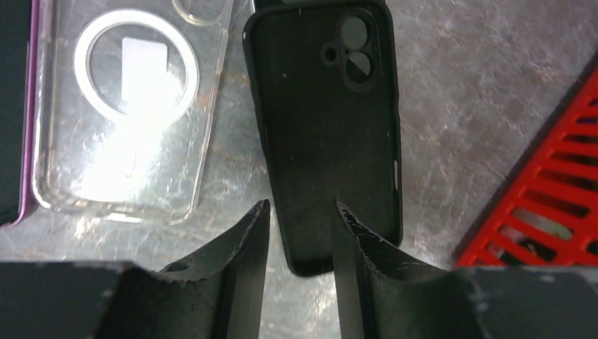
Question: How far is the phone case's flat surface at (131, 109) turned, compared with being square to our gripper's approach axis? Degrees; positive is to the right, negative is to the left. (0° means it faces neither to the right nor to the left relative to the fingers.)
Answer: 16

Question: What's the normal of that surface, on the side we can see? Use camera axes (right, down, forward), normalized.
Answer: [0.22, 0.25, -0.94]

